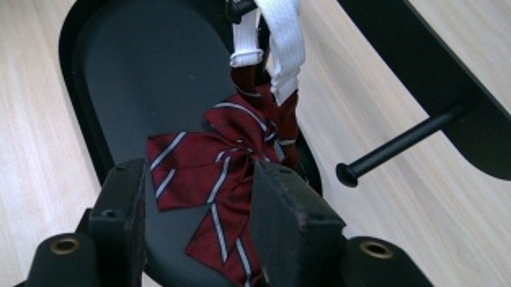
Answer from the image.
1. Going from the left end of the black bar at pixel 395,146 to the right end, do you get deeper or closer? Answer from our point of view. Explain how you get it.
Ends: right 462,107; left 339,179
Axis, left to right (right, down, forward): x=0.83, y=-0.50, z=0.25
Result: deeper
